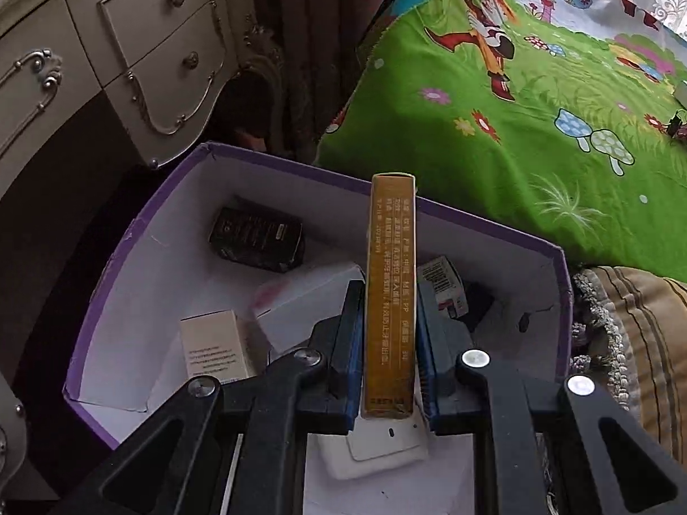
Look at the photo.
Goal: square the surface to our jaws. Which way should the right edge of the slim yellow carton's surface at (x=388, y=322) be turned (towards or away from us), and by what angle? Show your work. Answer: Normal (right, down, forward): (-0.13, -0.26, -0.96)
Line between the fingertips: (0.99, 0.01, -0.11)
Result: Turn it 2 deg away from us.
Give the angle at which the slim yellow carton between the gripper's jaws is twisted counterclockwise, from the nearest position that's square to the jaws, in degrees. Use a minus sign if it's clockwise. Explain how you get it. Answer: Ends: upper (x=393, y=172); lower (x=386, y=418)
Axis, lower to upper (right, down, forward): (0.07, -0.96, 0.26)
Fingers: (0.11, -0.42, 0.90)
Result: -2
